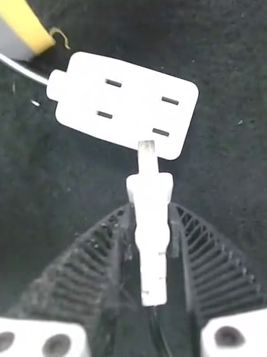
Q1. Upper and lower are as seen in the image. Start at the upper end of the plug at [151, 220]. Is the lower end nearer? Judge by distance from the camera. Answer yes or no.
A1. yes

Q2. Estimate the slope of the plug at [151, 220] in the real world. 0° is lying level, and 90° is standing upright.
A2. 25°

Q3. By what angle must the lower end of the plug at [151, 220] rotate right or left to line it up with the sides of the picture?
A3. turn it 4° left

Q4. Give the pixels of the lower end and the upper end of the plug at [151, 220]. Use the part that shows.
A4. [157, 305] and [146, 141]

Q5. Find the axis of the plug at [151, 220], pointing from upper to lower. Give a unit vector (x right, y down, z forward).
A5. x=0.05, y=0.95, z=-0.30

